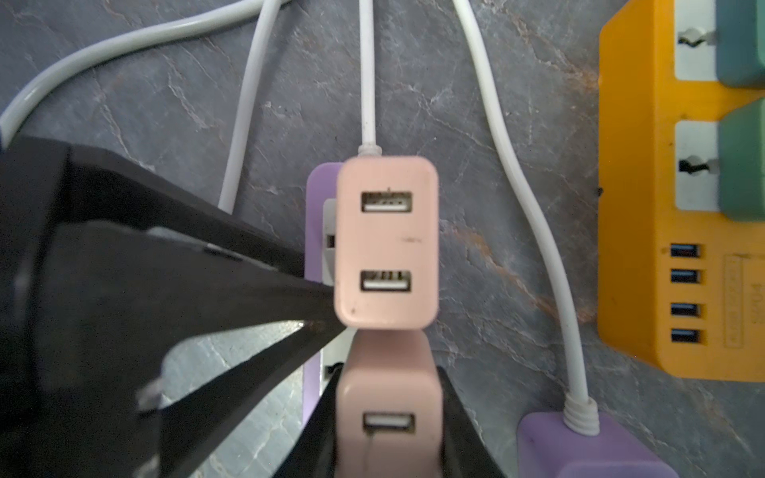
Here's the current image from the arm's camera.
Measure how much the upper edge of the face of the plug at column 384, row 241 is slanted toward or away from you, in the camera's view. 0 deg
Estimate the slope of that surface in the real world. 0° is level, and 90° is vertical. 2 deg
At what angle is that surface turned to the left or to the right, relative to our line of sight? 5 deg to the left
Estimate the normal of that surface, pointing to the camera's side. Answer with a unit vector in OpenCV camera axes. (-0.09, -0.01, -1.00)
